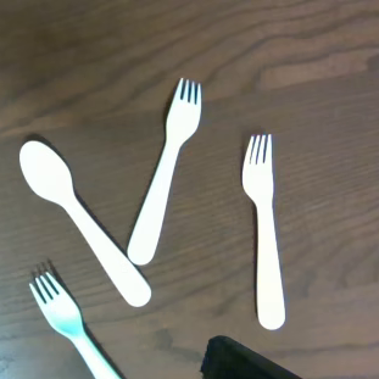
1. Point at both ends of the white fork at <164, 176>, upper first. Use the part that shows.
<194, 81> and <136, 264>
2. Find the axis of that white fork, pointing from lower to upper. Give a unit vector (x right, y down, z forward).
[0.26, -0.94, 0.21]
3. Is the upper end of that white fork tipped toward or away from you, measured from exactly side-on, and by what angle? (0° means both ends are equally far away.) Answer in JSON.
{"direction": "away", "degrees": 14}
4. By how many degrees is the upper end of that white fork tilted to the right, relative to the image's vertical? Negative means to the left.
17
